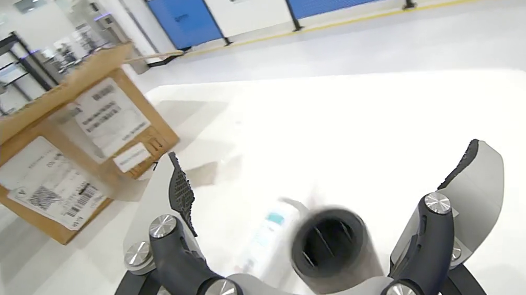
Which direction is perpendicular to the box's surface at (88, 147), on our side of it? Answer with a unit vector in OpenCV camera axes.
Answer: (0.70, 0.12, -0.71)
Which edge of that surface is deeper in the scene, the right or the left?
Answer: The right edge.
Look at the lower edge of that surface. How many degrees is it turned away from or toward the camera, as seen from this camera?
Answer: 7 degrees away from the camera.
